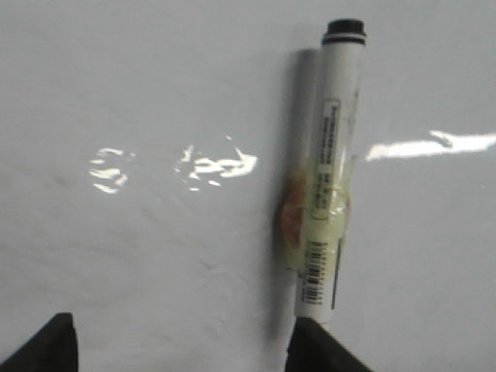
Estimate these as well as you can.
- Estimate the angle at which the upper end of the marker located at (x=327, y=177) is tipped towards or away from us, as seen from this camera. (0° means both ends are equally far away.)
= 5 degrees towards us
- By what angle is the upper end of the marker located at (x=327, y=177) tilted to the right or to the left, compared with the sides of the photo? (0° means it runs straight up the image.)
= 6 degrees to the right
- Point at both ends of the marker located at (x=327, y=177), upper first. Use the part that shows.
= (x=344, y=19) and (x=313, y=324)
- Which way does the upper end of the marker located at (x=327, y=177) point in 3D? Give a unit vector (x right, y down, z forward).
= [0.07, -0.99, -0.10]
